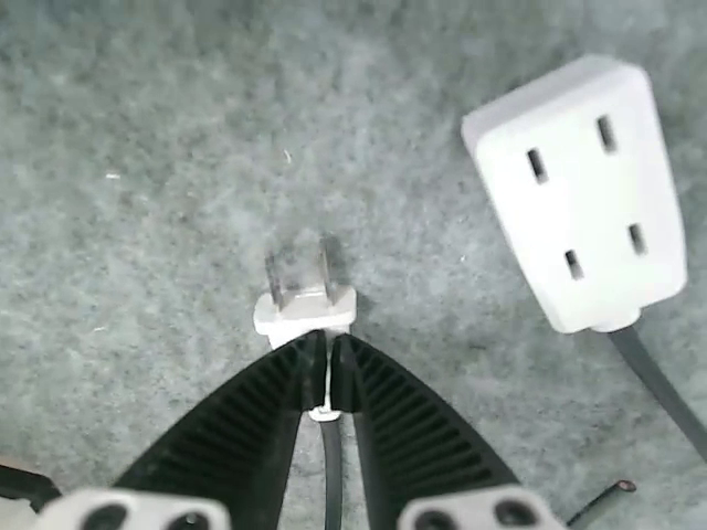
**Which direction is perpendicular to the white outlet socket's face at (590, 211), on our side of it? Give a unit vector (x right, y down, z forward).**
x=-0.08, y=0.45, z=-0.89

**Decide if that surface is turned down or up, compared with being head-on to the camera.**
down

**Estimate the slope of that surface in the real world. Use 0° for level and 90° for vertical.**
1 degree

